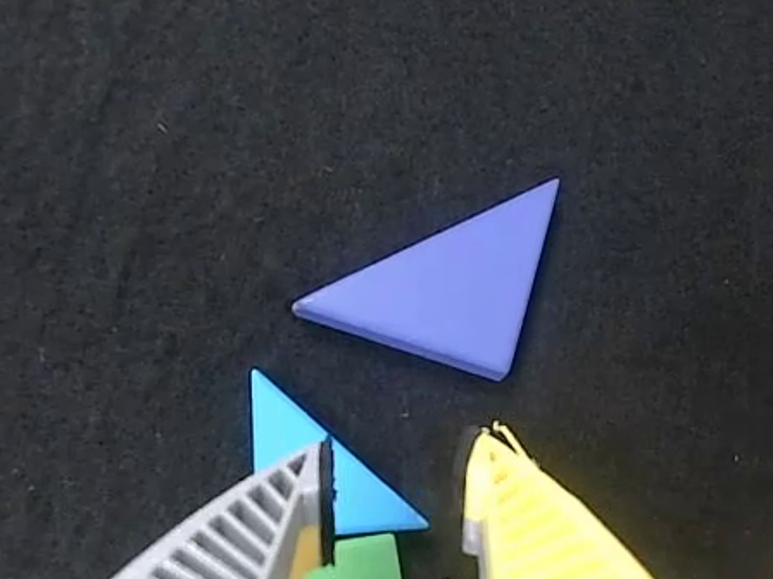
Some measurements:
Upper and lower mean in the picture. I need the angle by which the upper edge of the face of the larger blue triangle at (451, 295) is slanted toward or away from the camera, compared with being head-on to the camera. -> away by 18 degrees
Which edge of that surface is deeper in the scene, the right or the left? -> right
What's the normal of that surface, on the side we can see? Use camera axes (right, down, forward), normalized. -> (0.08, -0.31, -0.95)
